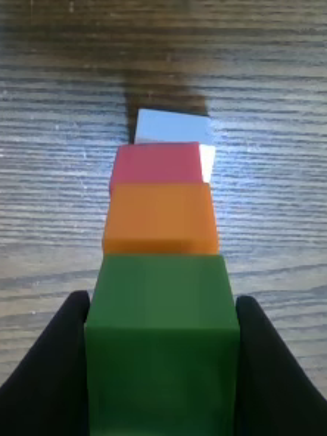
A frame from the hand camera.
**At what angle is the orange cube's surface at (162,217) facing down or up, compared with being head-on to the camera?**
53 degrees up

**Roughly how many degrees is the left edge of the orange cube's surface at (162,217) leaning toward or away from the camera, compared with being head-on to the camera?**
5 degrees away

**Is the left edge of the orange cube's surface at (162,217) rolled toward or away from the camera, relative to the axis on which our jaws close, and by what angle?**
4 degrees away

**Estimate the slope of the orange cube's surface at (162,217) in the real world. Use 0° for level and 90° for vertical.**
85 degrees

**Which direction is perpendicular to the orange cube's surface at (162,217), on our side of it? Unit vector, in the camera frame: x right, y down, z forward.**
x=-0.05, y=-0.80, z=-0.60

